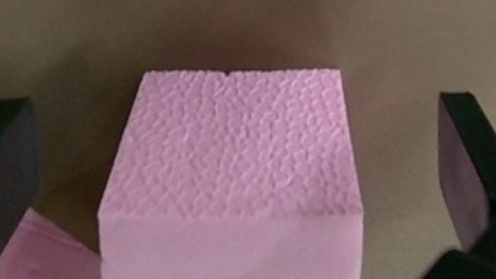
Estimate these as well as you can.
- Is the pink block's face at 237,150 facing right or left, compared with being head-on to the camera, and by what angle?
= left by 6°
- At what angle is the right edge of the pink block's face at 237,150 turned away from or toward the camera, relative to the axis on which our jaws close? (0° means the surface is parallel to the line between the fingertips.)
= toward by 2°
